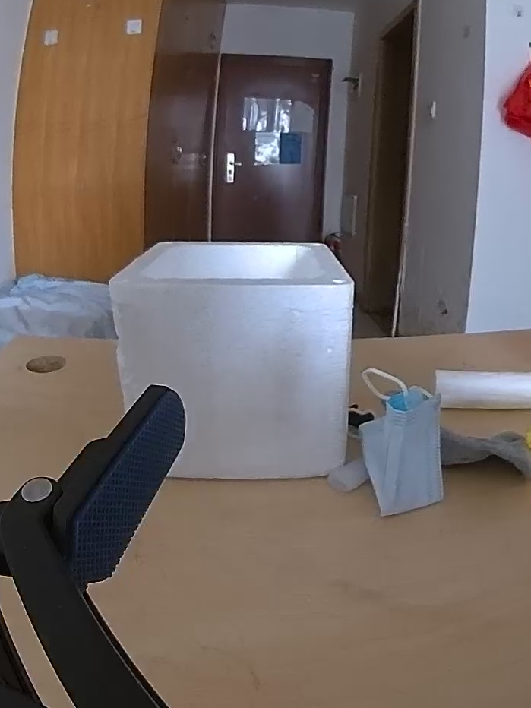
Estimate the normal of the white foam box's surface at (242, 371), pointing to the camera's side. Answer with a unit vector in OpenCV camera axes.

x=0.01, y=0.38, z=-0.93

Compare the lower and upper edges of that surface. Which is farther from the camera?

lower

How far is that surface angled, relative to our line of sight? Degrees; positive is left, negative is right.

2

